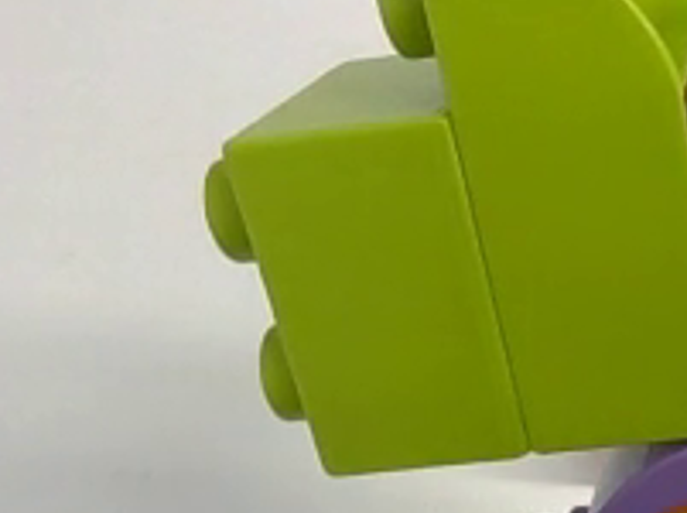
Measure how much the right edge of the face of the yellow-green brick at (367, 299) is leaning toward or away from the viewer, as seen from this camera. Toward by 20°
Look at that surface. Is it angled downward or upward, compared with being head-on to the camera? Down
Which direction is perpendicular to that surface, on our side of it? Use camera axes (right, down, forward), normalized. [-0.33, 0.30, -0.89]
